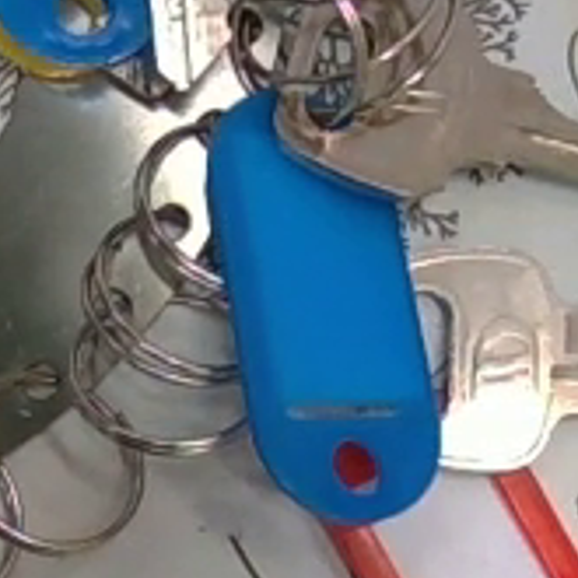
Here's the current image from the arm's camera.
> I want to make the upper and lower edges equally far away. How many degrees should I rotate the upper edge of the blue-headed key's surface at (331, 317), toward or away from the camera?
Turn it toward the camera by 20°
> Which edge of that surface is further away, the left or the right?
The right edge
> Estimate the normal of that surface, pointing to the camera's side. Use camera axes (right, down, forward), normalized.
x=0.25, y=-0.35, z=-0.90
